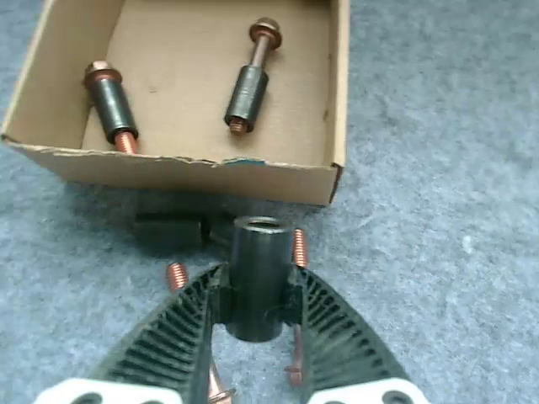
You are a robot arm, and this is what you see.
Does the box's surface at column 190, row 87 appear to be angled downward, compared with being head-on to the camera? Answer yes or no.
no
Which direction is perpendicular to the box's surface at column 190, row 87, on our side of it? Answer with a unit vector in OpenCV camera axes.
x=-0.04, y=-0.32, z=-0.95
